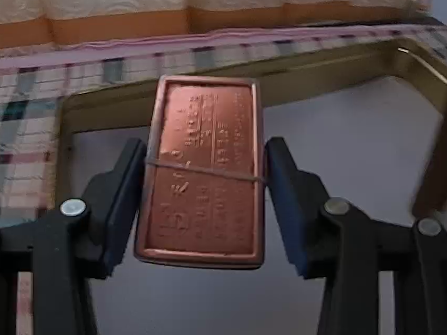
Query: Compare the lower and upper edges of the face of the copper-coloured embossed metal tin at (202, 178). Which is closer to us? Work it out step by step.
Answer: Normal (right, down, forward): x=0.03, y=-0.33, z=-0.94
Result: the lower edge
